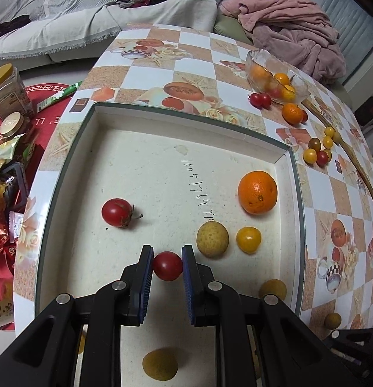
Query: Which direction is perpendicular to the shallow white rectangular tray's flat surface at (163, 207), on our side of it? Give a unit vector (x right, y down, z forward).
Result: (0.23, -0.35, -0.91)
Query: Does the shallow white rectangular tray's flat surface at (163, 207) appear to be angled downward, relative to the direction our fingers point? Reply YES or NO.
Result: NO
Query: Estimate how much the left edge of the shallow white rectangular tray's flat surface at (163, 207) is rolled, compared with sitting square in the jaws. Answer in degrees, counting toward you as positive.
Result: 7
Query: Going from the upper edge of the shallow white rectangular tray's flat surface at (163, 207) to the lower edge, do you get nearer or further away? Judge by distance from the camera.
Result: Nearer.
